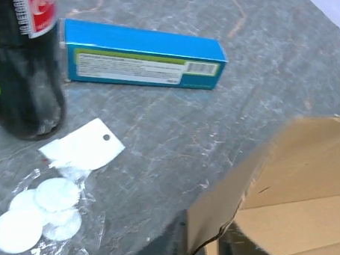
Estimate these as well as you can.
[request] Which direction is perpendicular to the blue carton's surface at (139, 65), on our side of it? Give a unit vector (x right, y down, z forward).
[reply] x=0.21, y=0.76, z=-0.62
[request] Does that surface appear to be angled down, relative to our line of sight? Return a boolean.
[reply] true
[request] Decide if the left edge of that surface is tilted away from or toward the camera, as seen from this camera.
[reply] toward
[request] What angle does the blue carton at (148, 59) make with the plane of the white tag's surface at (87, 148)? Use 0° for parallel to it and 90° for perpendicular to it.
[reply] 7 deg
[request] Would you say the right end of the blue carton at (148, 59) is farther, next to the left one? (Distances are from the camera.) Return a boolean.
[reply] true
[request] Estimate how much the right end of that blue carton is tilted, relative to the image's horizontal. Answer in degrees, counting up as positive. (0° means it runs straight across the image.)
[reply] -6
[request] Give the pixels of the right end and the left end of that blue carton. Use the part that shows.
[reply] (226, 67) and (61, 49)
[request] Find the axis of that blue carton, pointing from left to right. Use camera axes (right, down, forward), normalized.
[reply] x=0.95, y=0.01, z=0.30
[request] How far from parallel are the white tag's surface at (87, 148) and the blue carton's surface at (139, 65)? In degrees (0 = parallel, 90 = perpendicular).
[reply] 83 deg
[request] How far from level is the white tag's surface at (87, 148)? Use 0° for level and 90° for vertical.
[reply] 6 deg
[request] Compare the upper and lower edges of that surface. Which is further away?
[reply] upper
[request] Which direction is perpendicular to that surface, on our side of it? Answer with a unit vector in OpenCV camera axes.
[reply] x=0.14, y=-0.54, z=-0.83
